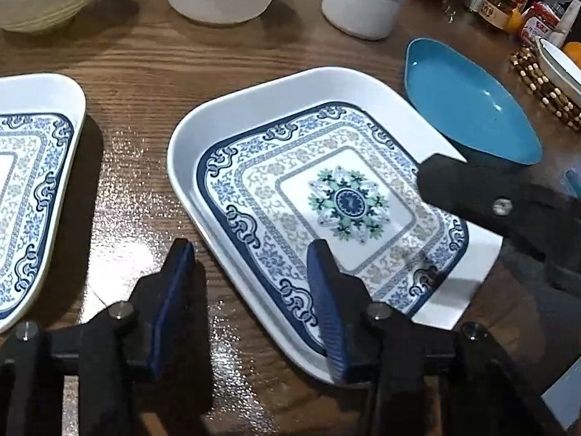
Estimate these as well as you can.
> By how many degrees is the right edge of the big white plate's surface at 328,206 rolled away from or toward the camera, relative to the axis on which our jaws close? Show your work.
Normal (right, down, forward): [0.23, -0.46, -0.86]
Line between the fingertips: [0.99, 0.00, 0.12]
Result: 7 deg away.
